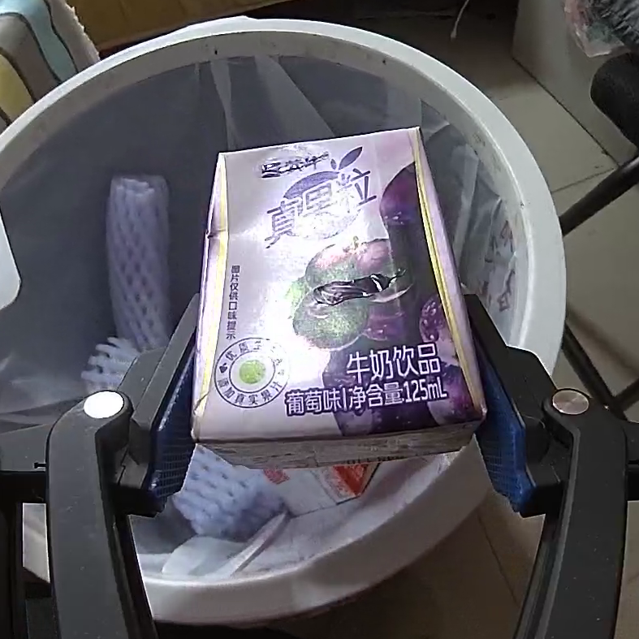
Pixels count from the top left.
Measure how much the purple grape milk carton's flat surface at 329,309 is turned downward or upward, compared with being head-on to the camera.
27° up
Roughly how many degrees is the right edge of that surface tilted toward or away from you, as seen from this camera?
9° toward
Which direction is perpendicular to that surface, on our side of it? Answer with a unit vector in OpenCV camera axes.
[-0.15, -0.43, -0.89]
